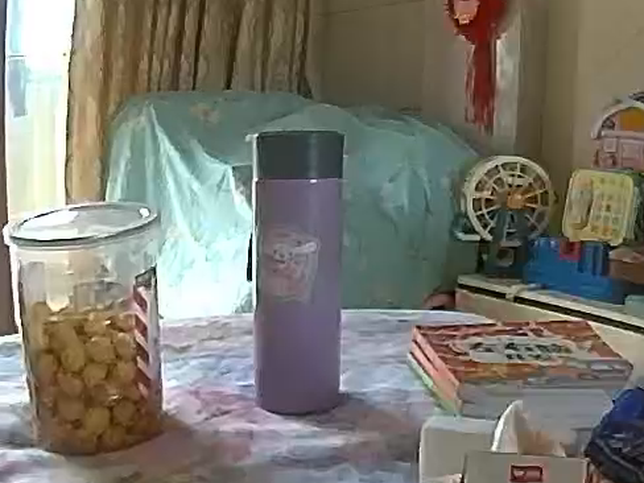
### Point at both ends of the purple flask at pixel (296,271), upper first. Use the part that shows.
(299,130) and (297,414)

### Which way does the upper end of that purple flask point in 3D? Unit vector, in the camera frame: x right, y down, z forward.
(0.01, -0.99, -0.14)

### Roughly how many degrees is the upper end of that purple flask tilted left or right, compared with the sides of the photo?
0 deg

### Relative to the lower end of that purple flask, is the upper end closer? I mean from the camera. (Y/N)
Y

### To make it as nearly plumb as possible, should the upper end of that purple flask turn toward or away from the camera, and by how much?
turn it 1 deg away from the camera

